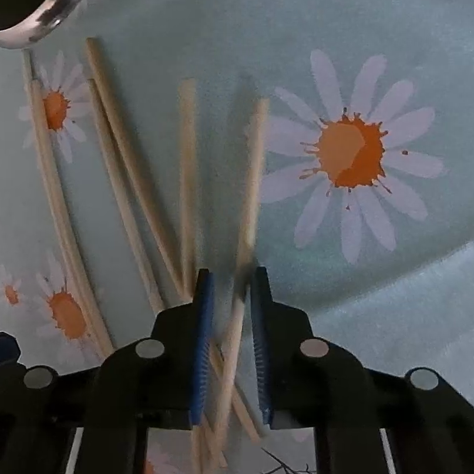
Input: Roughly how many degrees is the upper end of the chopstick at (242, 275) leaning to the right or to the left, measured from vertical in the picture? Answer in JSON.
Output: {"direction": "right", "degrees": 7}
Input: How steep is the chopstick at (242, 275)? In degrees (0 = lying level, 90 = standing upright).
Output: 0 degrees
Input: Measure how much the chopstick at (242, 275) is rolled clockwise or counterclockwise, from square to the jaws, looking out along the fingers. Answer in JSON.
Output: {"direction": "CW", "degrees": 6}
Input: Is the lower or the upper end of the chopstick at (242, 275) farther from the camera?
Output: The lower end
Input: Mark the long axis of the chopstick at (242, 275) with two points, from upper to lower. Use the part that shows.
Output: (261, 97) and (218, 449)
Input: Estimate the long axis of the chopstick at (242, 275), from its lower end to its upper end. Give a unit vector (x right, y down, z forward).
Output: x=0.11, y=-0.96, z=-0.28
